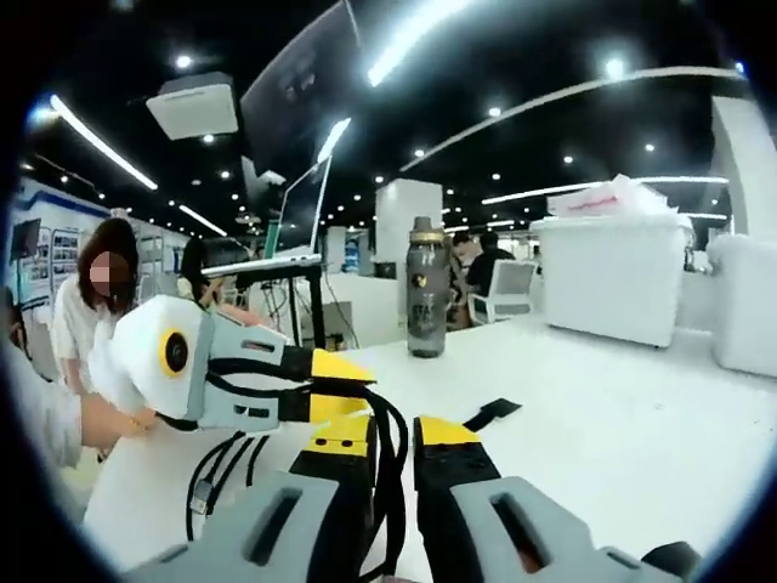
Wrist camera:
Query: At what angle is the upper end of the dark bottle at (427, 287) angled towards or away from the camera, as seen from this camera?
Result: towards the camera by 1°
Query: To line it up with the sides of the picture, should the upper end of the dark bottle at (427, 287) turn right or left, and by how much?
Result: turn it left by 1°
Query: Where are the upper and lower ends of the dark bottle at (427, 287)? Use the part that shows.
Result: (427, 216) and (425, 357)
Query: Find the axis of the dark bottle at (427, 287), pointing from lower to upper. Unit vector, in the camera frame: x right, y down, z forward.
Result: (0.01, -1.00, -0.04)
